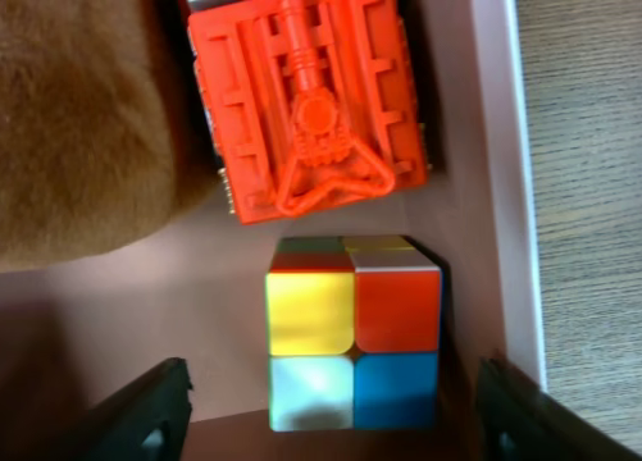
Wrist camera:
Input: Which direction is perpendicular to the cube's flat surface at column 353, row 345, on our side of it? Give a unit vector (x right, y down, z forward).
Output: (0.04, 0.16, -0.99)
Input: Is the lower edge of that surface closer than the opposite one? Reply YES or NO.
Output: NO
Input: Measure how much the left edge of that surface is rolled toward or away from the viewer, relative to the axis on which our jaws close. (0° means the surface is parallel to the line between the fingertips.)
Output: toward the viewer by 4 degrees
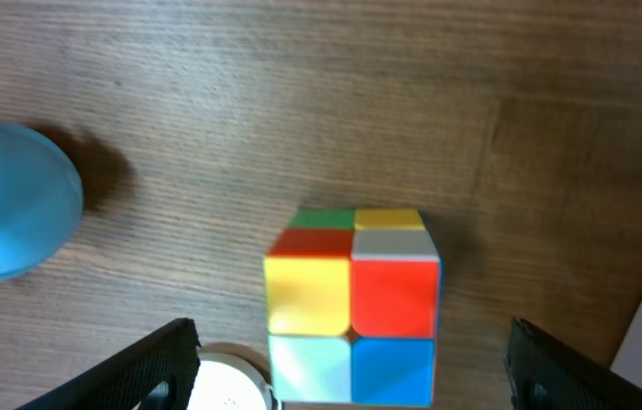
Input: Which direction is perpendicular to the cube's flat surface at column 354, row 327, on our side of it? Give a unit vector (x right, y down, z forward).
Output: (-0.14, 0.25, -0.96)
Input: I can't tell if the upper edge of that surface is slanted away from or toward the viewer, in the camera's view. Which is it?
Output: toward the viewer
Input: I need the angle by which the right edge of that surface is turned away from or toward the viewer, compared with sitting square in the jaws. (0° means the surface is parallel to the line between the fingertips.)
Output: toward the viewer by 3 degrees
